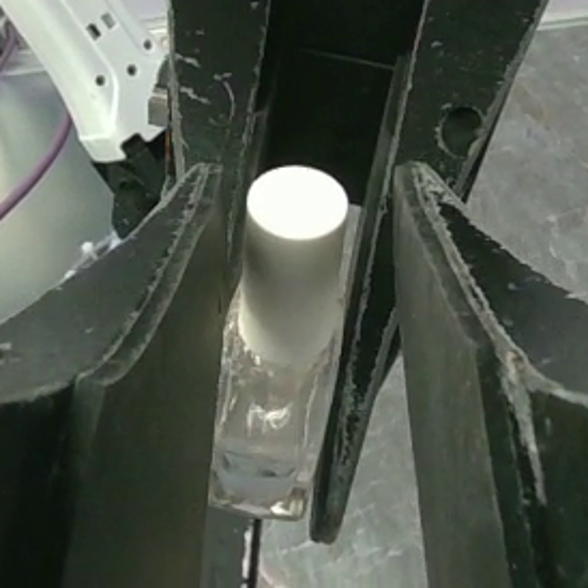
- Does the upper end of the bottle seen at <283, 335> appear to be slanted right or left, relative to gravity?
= right
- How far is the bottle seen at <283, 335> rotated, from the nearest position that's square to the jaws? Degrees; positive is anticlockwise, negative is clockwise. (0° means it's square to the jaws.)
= -7
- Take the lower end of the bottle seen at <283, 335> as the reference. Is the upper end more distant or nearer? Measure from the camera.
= nearer
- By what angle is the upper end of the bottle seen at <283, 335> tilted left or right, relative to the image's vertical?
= 7° right
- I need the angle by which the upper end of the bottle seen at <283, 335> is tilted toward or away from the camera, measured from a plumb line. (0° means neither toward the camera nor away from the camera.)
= 4° away
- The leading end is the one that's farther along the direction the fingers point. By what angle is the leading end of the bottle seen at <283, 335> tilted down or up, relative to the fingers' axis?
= 69° up
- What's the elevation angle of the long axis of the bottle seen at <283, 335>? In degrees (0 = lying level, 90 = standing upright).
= 70°
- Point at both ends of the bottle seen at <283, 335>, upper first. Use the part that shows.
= <303, 167> and <261, 518>
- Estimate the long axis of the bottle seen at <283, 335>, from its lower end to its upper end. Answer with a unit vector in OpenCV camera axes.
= (0.09, -0.73, -0.68)
